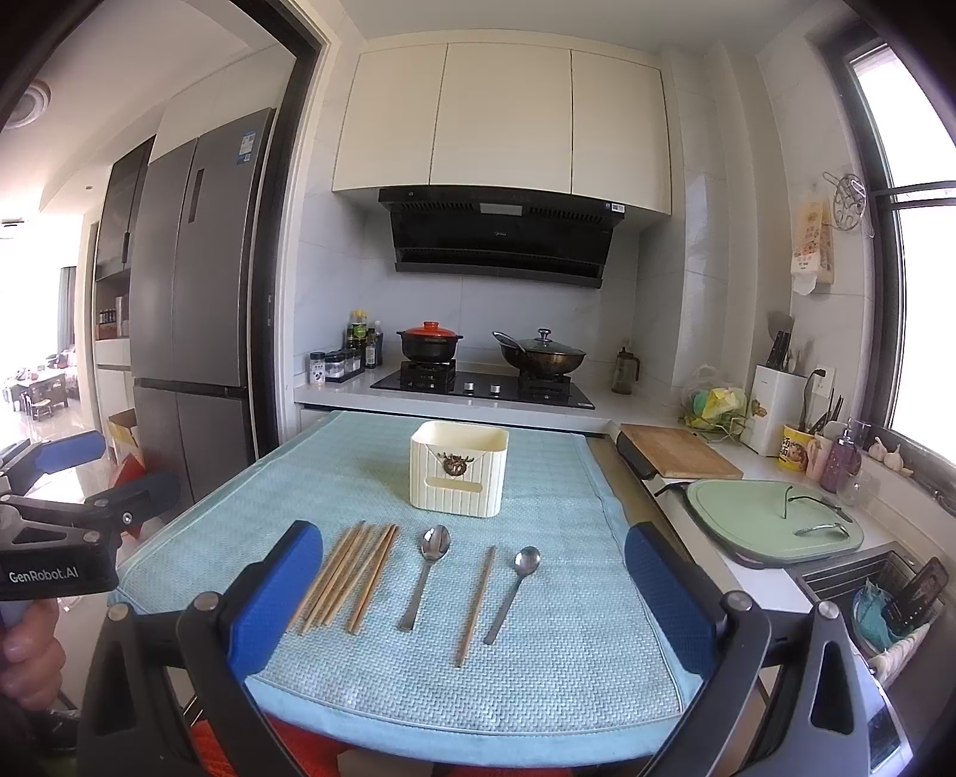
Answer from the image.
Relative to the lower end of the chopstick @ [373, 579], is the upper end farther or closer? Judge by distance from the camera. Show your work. Ends: upper [397, 525]; lower [350, 633]
Axis, lower to upper (right, down, forward): (0.05, -0.19, 0.98)
Result: farther
